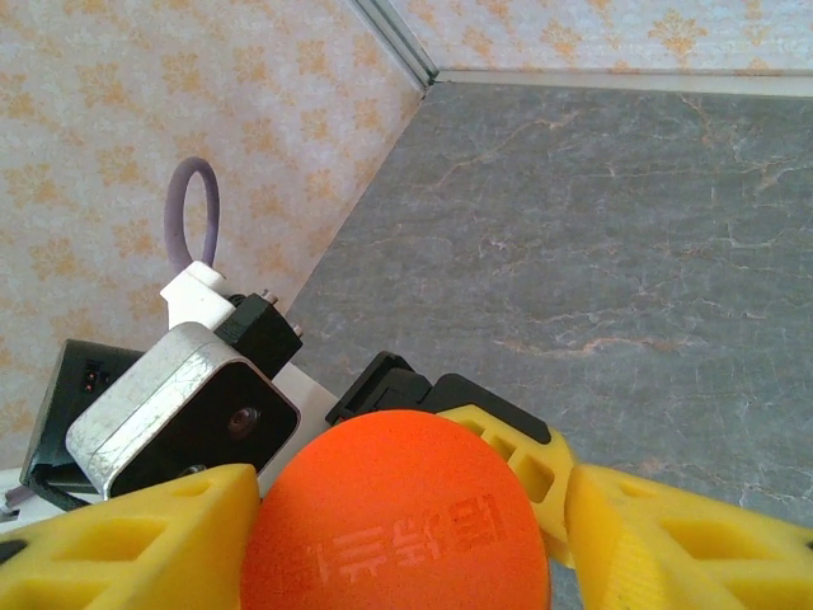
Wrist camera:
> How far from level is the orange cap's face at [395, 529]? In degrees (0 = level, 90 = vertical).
29 degrees
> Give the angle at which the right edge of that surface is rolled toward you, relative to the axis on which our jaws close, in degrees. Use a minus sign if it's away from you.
7
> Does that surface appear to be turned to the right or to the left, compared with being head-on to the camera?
left
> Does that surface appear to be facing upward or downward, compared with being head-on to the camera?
up
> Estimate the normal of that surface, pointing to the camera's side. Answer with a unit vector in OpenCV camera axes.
[-0.13, -0.56, -0.82]
